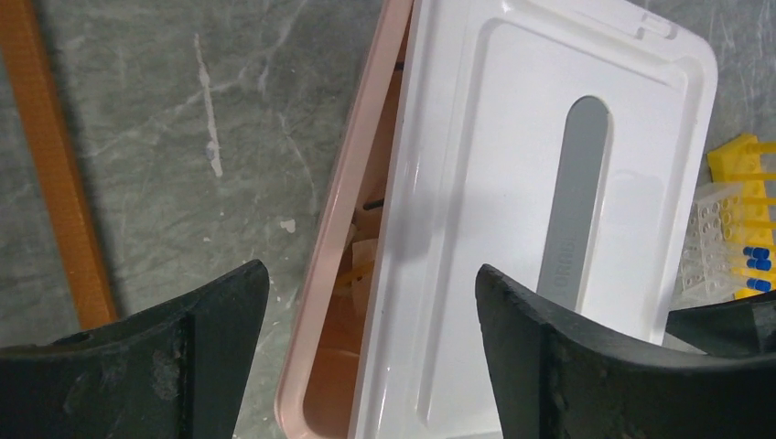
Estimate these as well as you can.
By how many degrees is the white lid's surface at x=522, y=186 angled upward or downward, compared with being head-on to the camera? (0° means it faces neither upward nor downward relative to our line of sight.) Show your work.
Normal (right, down, forward): [0.36, 0.09, -0.93]
Result: 2 degrees downward

